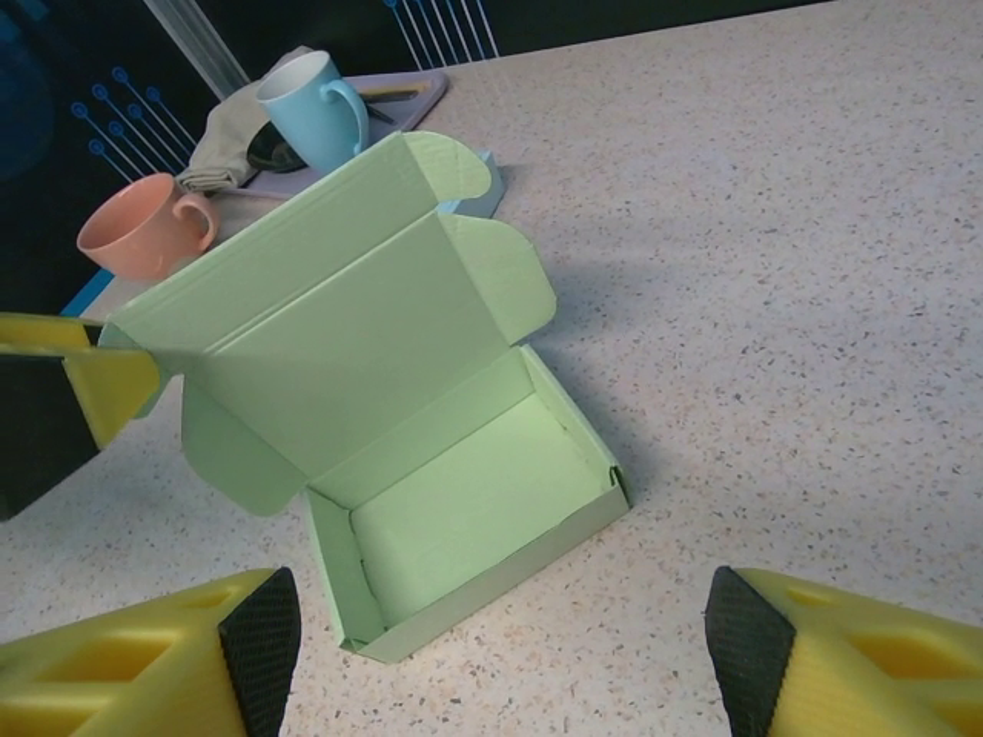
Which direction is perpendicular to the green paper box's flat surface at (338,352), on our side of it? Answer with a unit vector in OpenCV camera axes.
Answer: [0.42, 0.54, -0.73]
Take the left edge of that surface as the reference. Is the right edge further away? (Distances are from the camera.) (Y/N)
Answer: Y
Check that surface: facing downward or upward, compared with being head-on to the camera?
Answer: Down.
